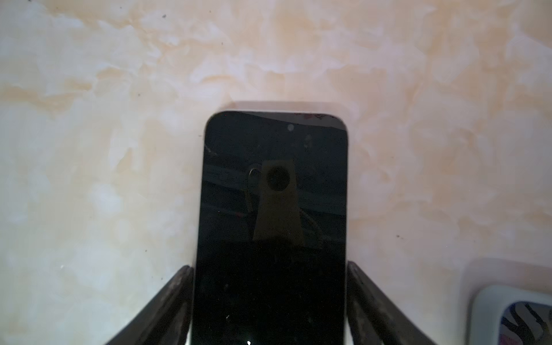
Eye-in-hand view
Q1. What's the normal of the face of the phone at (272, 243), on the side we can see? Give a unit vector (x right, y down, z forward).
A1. x=0.02, y=0.00, z=-1.00

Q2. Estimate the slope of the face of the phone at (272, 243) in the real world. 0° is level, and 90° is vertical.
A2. 3°

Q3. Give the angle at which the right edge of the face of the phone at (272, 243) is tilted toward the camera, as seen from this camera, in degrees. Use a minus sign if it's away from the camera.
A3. 0

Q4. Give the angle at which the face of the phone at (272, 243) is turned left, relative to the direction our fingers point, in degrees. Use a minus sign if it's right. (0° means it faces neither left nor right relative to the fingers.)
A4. 2

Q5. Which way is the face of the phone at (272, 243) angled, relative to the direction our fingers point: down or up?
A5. up

